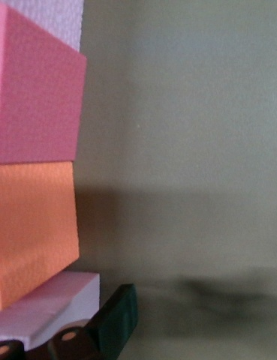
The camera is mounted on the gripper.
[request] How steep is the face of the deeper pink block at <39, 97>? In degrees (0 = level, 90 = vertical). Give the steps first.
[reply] Normal (right, down, forward): x=0.95, y=0.15, z=-0.27
Up: x=-0.30, y=0.09, z=-0.95
Result: 89°.
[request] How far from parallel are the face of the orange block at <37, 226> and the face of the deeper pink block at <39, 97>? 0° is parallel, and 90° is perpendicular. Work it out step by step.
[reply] Normal (right, down, forward): x=0.96, y=-0.01, z=-0.28
Other normal: x=0.95, y=0.15, z=-0.27
Result: 10°.
